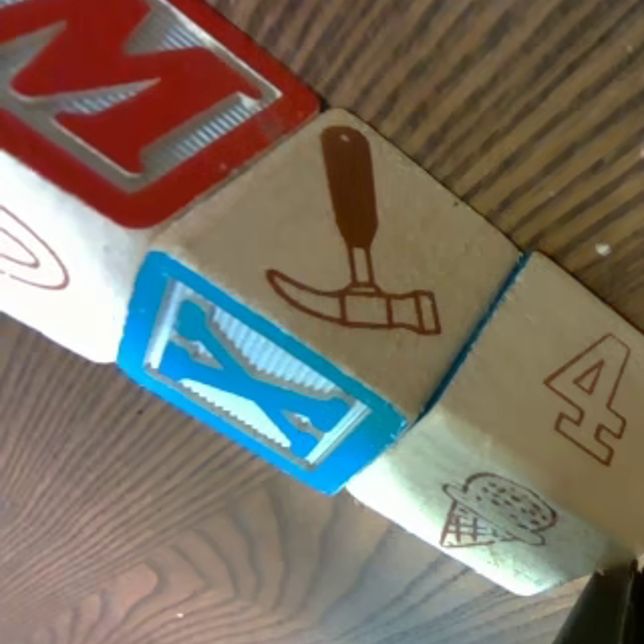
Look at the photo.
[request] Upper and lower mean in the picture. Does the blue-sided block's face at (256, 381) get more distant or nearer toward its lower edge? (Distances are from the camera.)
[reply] More distant.
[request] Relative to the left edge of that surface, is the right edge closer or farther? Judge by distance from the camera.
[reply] Closer.
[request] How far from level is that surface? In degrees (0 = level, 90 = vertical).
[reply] 9 degrees.
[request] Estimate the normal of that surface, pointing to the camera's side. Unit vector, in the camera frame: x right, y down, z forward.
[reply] x=-0.48, y=0.57, z=-0.66
